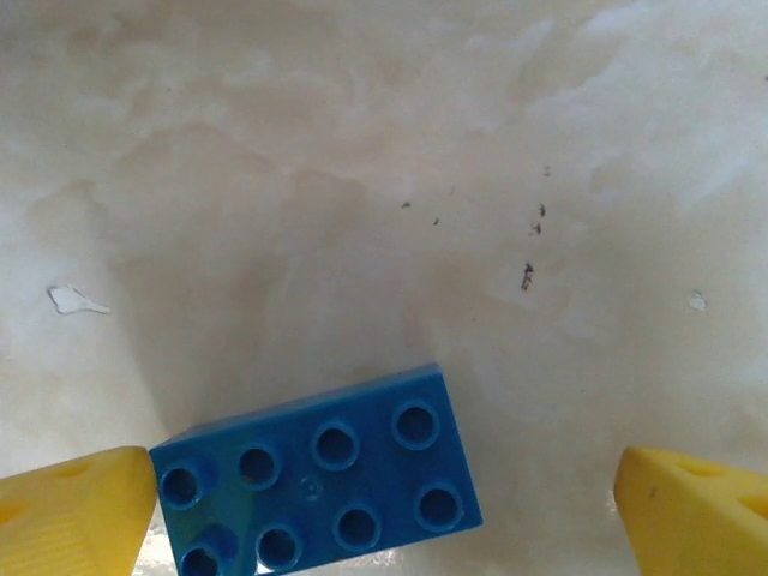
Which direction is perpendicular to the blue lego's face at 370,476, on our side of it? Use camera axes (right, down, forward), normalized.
x=-0.02, y=-0.04, z=-1.00
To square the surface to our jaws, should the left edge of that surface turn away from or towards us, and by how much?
Turn it towards us by 1 degree.
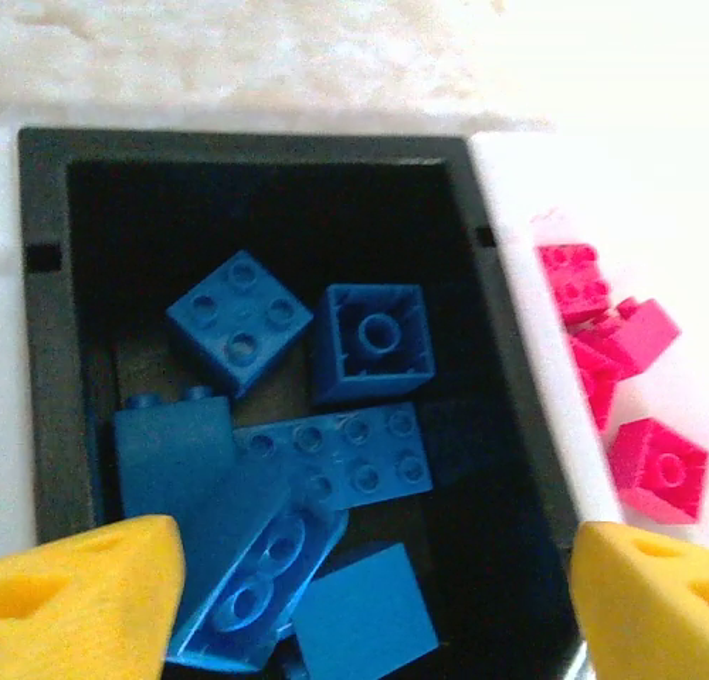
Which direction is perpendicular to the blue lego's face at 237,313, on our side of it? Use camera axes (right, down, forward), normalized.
x=0.27, y=-0.25, z=-0.93
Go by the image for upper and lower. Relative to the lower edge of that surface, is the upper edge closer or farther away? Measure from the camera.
Farther away.
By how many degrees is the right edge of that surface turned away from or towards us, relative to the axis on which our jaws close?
Away from us by 18 degrees.
